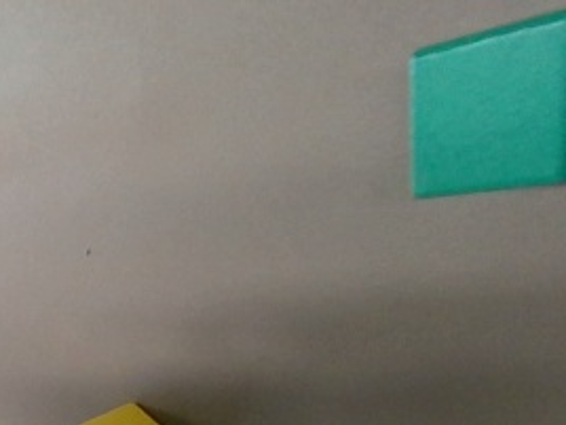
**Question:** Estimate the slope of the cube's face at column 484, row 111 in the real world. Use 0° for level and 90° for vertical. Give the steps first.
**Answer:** Normal (right, down, forward): (-0.61, 0.15, -0.78)
Up: (-0.60, 0.18, -0.78)
Result: 2°

